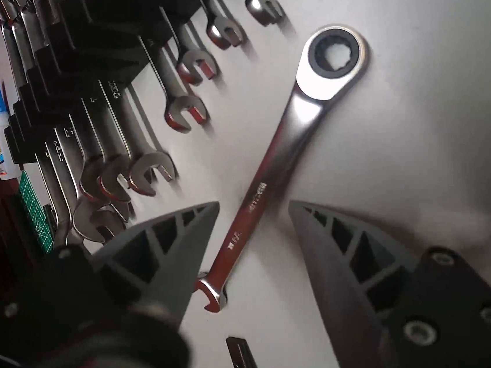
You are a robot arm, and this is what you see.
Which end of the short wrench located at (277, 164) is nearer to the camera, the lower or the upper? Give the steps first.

Ends: upper (349, 28); lower (199, 305)
Axis, lower to upper (right, down, forward): [0.38, -0.75, -0.53]
Result: Upper.

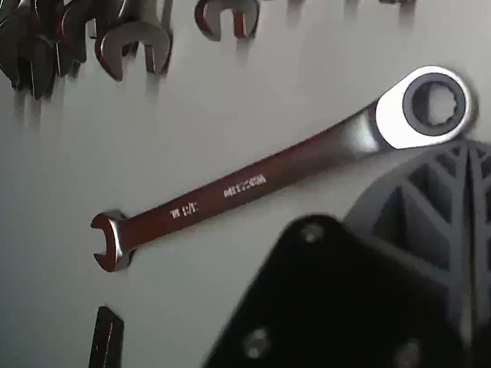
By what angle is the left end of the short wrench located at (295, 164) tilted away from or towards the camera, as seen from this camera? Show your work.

Ends: left (91, 248); right (469, 87)
Axis, right to left (right, down, forward): [-0.71, 0.29, 0.63]
Result: 40° away.

